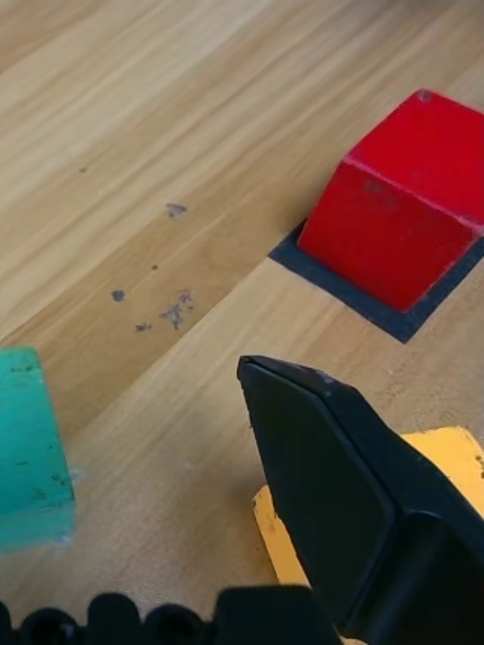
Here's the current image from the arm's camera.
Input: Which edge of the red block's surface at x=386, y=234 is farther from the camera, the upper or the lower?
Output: The lower edge
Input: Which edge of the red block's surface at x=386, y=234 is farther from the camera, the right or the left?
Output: The left edge
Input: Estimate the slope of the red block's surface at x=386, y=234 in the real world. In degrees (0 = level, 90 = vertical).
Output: 90°
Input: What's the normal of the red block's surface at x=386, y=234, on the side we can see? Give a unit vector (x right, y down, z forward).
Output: [-0.59, 0.59, -0.55]
